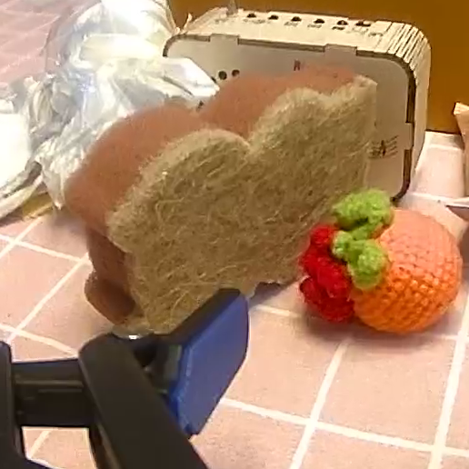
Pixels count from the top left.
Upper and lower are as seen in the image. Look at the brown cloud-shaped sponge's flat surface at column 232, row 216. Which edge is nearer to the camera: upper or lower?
the upper edge
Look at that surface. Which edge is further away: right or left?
the right edge
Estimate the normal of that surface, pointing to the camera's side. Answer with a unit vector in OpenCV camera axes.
[0.65, 0.43, -0.62]
